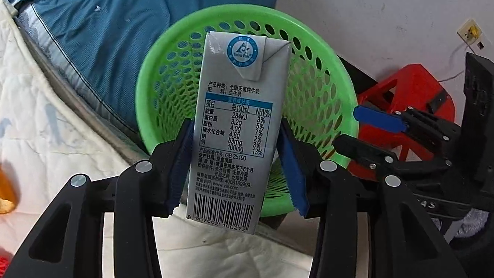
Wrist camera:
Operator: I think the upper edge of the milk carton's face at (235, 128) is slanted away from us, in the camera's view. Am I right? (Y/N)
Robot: N
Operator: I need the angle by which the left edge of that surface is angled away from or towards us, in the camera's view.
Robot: Away from us by 8°
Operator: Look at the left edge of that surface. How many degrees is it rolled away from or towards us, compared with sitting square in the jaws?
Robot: Away from us by 9°
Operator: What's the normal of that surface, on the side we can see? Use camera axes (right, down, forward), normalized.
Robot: x=-0.09, y=0.31, z=-0.95
